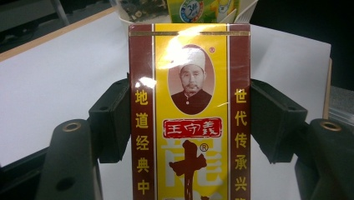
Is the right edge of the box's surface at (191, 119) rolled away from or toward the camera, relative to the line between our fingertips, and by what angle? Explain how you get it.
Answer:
Normal (right, down, forward): [0.04, -0.02, -1.00]
Line between the fingertips: [1.00, 0.00, 0.00]
Result: away from the camera by 2°
